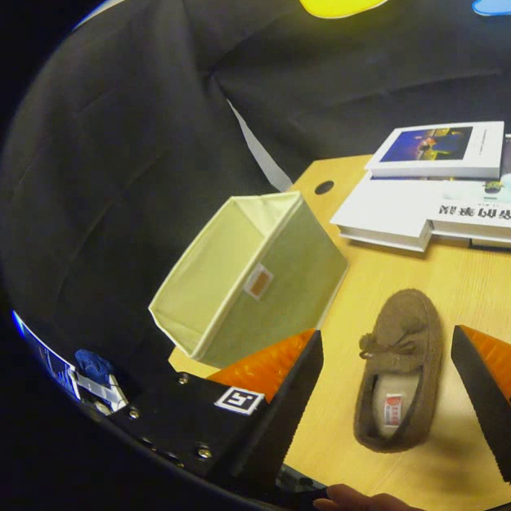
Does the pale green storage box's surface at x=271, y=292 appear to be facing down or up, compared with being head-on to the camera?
Down.
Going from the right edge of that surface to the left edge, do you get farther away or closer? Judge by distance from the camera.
Closer.
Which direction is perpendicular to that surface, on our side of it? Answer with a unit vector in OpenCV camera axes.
[0.57, 0.12, -0.81]
